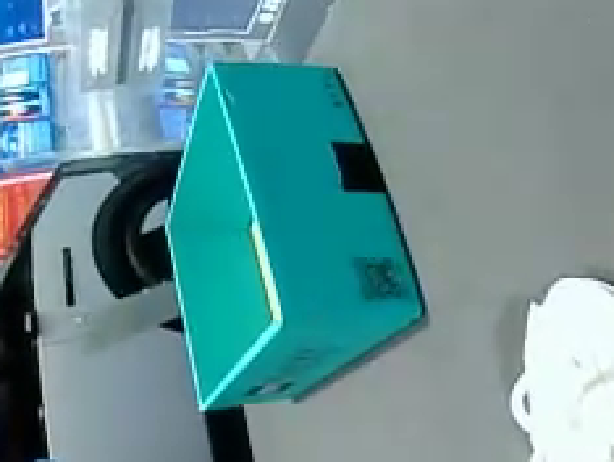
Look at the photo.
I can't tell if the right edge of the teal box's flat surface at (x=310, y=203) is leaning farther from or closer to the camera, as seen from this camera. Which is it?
farther
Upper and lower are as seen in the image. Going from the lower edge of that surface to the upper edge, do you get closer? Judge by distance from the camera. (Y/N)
N
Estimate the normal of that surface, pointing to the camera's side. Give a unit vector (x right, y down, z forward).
[0.36, -0.48, -0.80]
